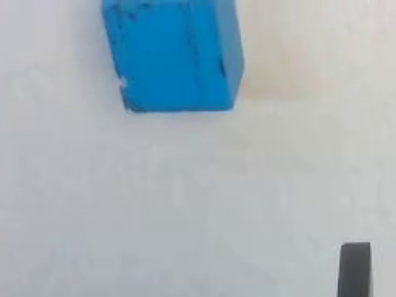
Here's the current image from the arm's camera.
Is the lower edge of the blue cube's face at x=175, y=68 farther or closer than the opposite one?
Farther
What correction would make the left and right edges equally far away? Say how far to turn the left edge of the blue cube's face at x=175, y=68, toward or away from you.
Turn it 11 degrees toward me
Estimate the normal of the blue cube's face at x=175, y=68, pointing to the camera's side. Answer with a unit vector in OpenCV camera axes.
x=-0.16, y=0.43, z=-0.89
